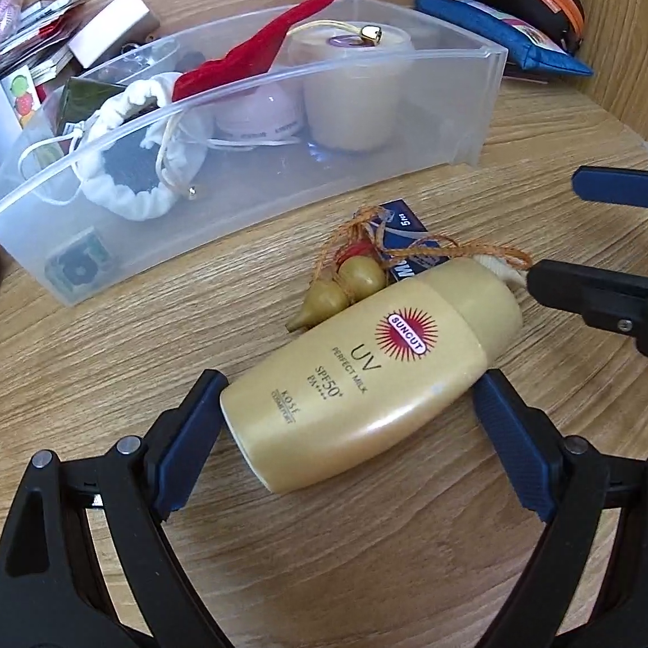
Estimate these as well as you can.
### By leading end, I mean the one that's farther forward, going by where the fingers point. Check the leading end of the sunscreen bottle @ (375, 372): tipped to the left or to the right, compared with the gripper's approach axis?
Right.

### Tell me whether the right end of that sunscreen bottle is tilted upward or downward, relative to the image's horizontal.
Up.

